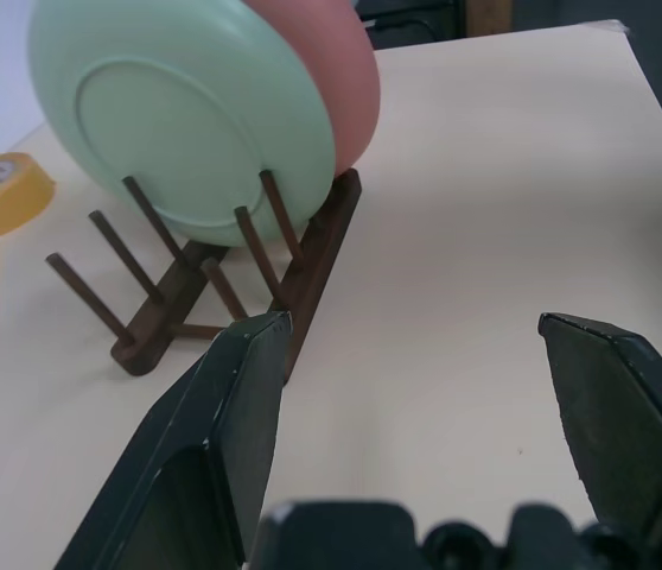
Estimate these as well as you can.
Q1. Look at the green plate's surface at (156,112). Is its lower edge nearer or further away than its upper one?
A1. Further away.

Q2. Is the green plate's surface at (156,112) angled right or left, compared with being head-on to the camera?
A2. Left.

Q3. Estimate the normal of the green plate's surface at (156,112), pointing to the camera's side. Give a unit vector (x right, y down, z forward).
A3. [-0.24, 0.74, -0.63]

